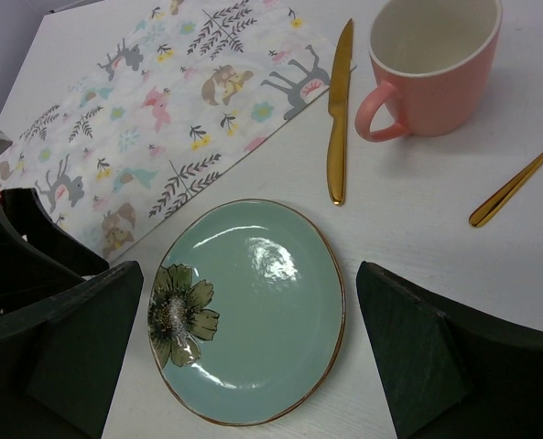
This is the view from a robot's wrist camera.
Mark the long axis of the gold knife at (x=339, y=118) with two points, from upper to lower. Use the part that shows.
(x=343, y=20) and (x=335, y=205)
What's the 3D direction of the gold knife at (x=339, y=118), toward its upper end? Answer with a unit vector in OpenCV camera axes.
[0.10, -0.95, 0.31]
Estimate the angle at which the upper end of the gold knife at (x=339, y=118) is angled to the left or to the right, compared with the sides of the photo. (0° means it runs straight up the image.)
2° right
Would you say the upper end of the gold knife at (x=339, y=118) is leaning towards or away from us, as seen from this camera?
away
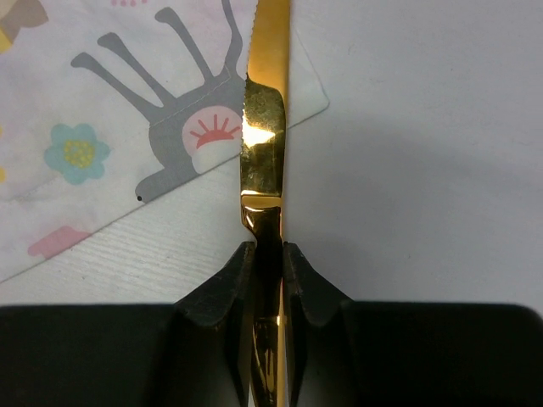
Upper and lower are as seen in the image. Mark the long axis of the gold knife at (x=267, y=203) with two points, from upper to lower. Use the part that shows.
(x=265, y=0) and (x=269, y=406)
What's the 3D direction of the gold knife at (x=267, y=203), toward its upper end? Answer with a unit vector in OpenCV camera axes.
[-0.01, -1.00, -0.06]
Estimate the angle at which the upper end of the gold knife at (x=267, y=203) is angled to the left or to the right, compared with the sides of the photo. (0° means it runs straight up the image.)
1° left
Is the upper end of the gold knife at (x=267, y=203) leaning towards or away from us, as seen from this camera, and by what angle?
5° towards
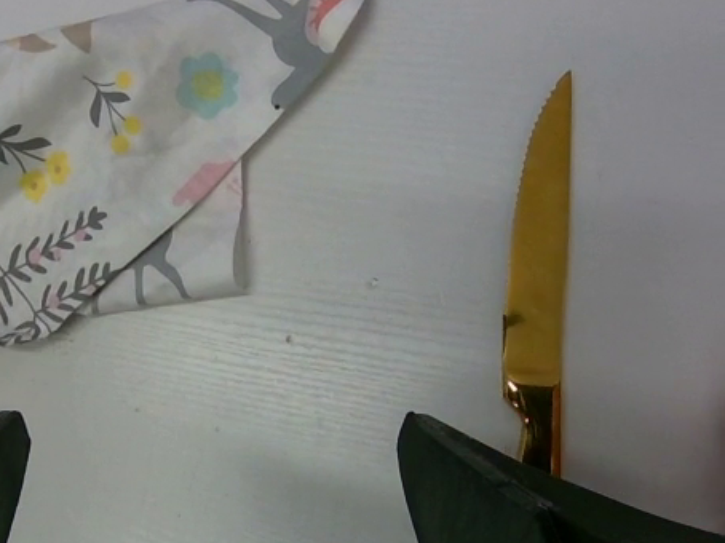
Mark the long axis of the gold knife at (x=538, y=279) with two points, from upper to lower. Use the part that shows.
(x=549, y=76) and (x=526, y=471)
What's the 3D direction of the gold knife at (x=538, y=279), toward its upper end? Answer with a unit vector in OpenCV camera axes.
[0.07, -0.98, 0.21]
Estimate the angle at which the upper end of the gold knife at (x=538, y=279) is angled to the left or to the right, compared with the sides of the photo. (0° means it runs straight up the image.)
3° right
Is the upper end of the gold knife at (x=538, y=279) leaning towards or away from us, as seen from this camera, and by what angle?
13° away
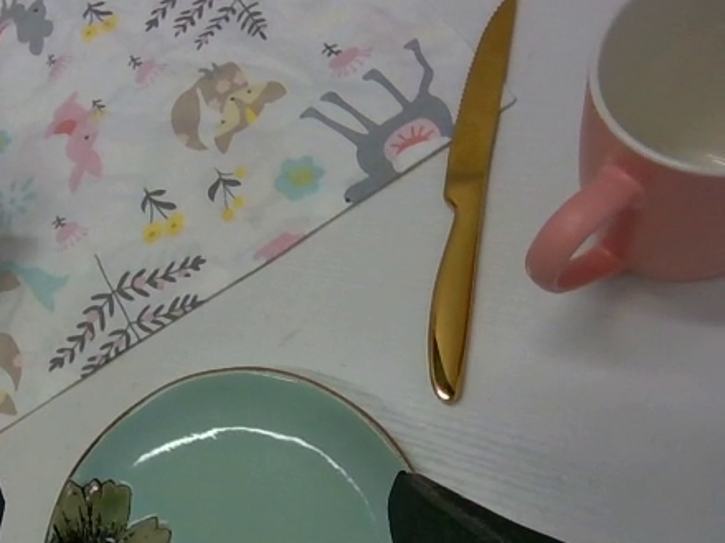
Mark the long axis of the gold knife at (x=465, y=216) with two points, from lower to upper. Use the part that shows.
(x=437, y=400) and (x=497, y=1)
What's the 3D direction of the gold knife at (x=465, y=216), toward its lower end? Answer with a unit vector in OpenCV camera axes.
[-0.14, 0.90, -0.40]
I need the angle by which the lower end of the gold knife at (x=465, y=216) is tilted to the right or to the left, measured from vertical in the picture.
8° left
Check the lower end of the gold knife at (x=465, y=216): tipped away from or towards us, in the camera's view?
towards
